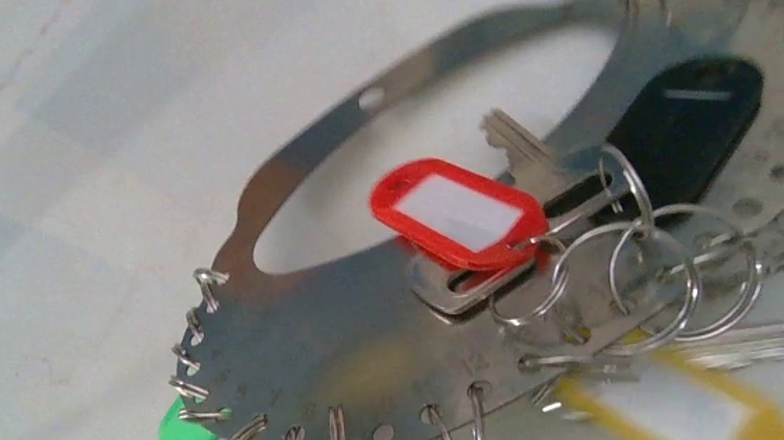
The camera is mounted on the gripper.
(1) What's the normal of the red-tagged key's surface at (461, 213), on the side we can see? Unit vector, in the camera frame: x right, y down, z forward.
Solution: [-0.36, -0.66, -0.66]
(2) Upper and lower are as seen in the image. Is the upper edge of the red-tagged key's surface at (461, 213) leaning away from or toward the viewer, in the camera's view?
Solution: Away
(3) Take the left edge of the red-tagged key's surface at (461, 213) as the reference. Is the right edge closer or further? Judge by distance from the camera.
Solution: Closer
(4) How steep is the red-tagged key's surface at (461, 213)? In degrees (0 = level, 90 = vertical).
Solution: 18 deg
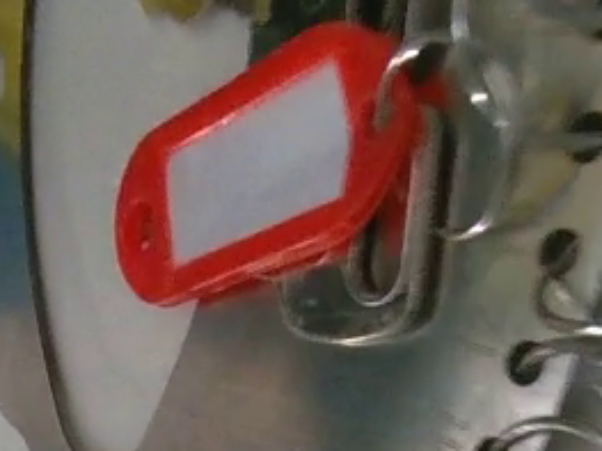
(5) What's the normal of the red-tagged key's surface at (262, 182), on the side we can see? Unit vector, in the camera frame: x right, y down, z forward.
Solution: [-0.69, -0.14, -0.71]
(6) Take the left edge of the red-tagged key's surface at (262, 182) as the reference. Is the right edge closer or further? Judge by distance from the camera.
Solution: Closer
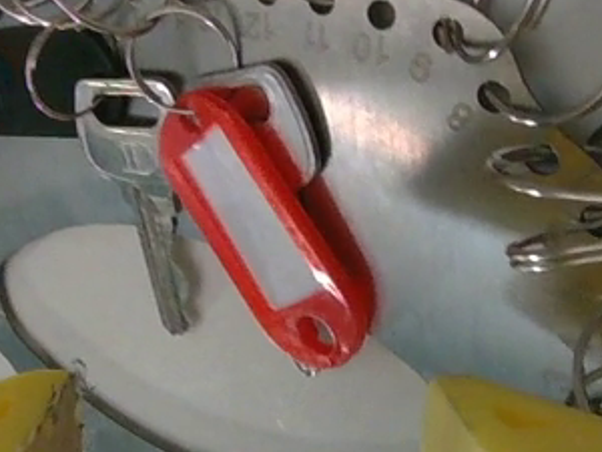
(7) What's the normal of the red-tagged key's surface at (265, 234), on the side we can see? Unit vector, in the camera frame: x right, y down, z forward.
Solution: [-0.53, 0.39, -0.75]
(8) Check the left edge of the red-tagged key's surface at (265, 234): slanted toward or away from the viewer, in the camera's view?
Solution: Away
